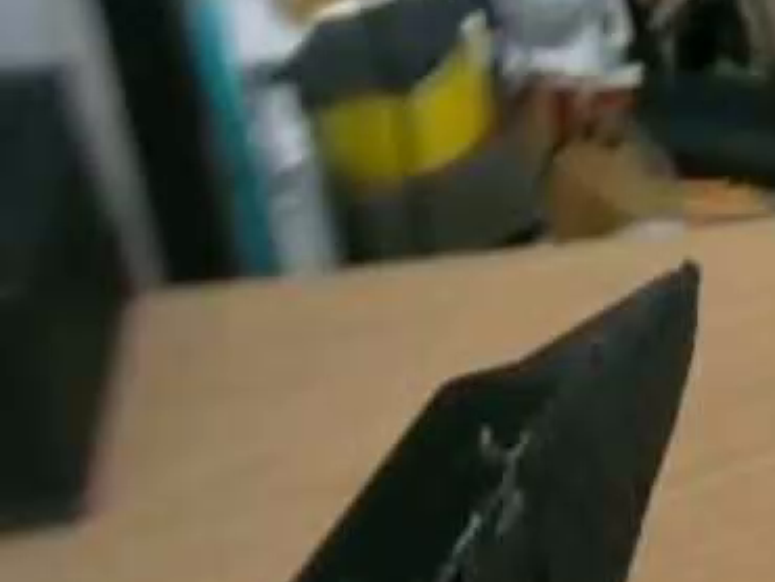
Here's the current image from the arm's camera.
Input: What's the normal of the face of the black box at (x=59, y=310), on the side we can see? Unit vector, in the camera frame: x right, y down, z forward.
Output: x=0.98, y=-0.09, z=-0.15
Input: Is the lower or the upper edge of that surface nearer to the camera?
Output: lower
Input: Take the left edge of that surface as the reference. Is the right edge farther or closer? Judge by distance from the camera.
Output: farther
